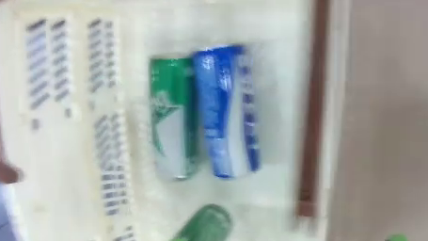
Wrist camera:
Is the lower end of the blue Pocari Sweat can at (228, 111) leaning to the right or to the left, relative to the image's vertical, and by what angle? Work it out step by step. Ends: lower (236, 177); upper (221, 46)
Result: to the right by 7°
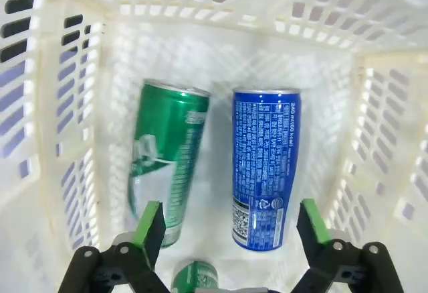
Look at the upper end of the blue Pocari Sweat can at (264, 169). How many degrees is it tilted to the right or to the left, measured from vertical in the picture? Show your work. Ends: upper (272, 87); lower (253, 250)
Result: to the right by 7°
